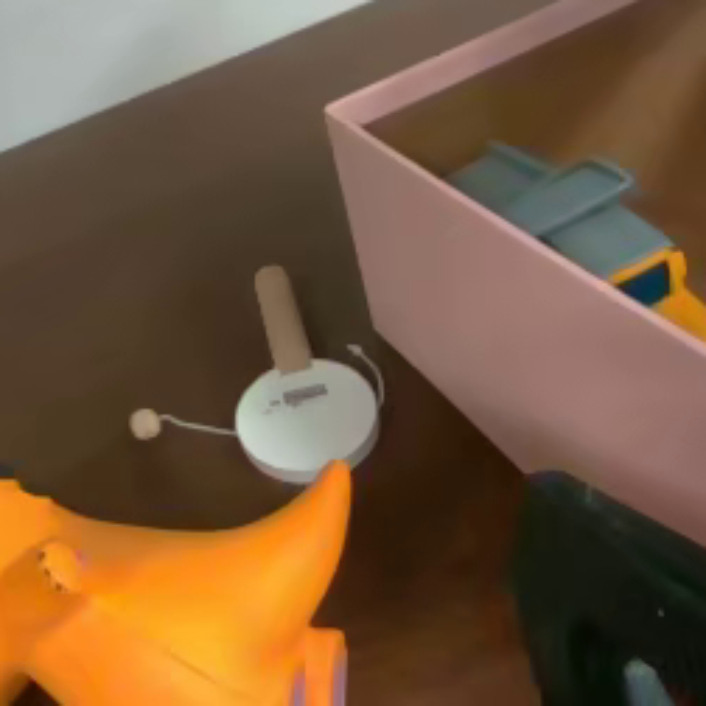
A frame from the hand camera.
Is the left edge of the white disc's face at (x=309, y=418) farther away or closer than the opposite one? Farther away.
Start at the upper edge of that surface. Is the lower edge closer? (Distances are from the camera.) Yes.
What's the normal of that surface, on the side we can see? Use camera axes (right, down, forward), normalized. x=-0.20, y=-0.69, z=-0.70
